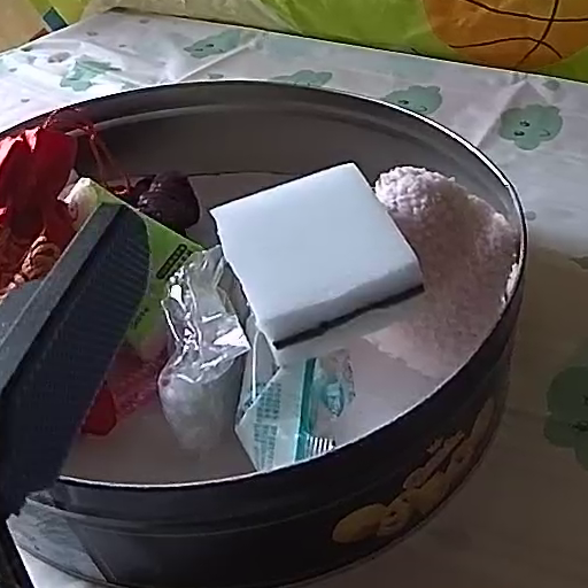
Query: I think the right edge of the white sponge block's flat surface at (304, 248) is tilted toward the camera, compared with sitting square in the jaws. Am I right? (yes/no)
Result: Yes
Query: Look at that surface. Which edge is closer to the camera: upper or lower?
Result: Lower
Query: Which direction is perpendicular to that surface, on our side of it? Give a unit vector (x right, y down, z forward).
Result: x=-0.24, y=-0.59, z=-0.77
